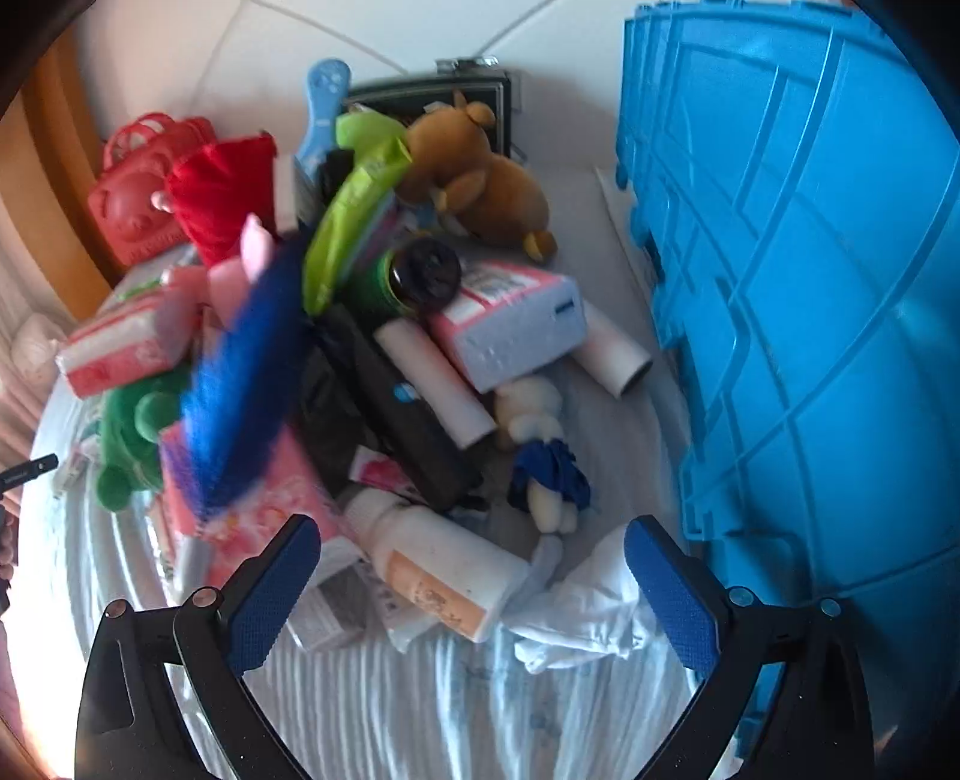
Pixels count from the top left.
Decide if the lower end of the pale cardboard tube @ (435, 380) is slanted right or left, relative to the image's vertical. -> right
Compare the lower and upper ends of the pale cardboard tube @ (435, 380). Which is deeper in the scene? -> upper
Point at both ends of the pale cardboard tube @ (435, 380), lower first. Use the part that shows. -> (482, 439) and (388, 321)
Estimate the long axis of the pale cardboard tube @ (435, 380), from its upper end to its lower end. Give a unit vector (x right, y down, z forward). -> [0.62, 0.76, -0.21]
